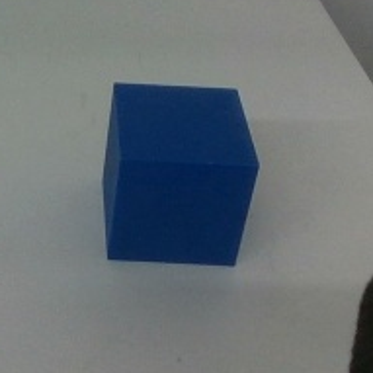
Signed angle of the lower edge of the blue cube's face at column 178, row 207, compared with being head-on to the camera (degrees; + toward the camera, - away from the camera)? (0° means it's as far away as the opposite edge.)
-43
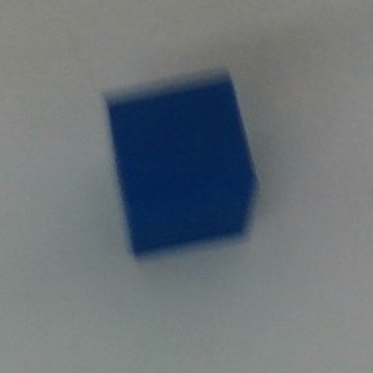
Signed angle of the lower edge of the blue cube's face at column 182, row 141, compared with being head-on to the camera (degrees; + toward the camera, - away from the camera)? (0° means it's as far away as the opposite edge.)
30
